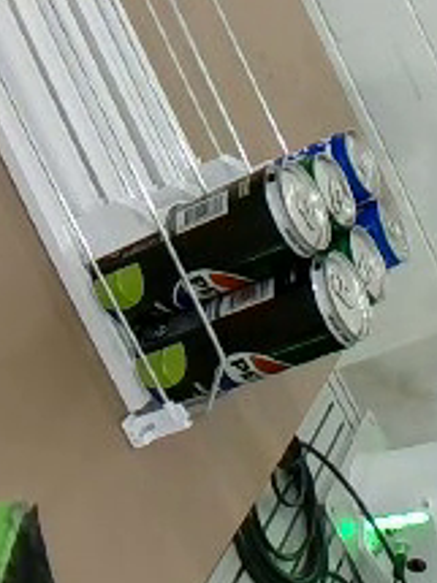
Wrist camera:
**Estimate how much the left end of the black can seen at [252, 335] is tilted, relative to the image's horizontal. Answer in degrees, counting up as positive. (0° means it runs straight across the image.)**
-22

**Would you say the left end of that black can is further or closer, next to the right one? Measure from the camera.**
further

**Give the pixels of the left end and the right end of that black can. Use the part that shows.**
[139, 379] and [365, 290]

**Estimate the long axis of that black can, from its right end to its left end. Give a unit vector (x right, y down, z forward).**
(-0.82, 0.35, 0.45)

